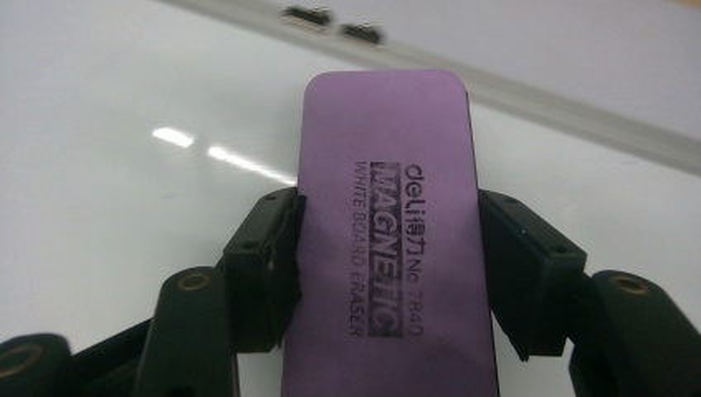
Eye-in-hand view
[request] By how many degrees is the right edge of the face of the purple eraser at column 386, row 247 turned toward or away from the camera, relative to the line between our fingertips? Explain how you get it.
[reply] Normal (right, down, forward): [-0.06, -0.31, -0.95]
Line between the fingertips: [1.00, 0.01, 0.01]
Result: 4° toward
